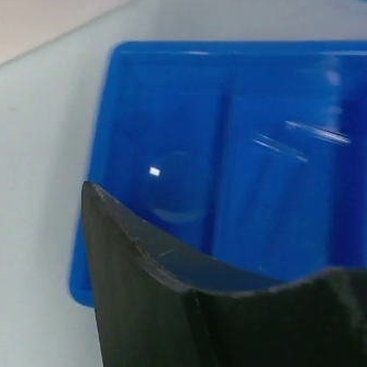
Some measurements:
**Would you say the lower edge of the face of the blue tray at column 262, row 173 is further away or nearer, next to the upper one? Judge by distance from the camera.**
Nearer

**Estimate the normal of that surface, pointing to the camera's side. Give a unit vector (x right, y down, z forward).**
(-0.09, -0.17, -0.98)

